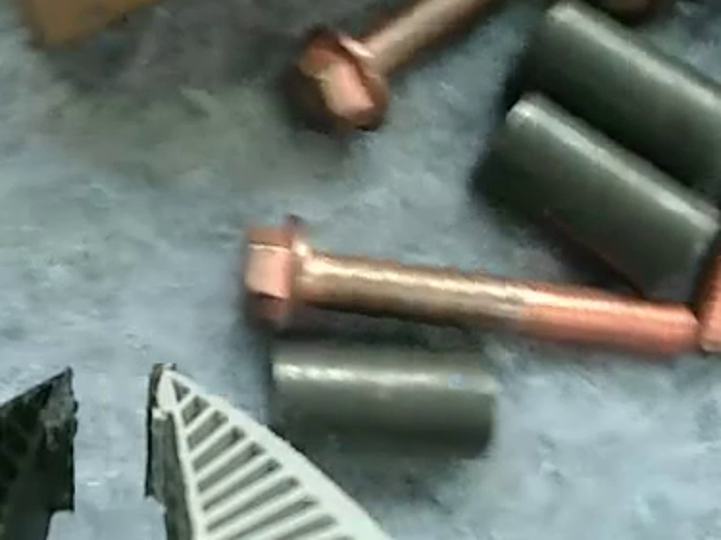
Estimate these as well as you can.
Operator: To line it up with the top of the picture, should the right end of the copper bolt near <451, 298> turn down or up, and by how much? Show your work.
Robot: Ends: right <699, 334>; left <243, 267>
Result: turn it 8° up
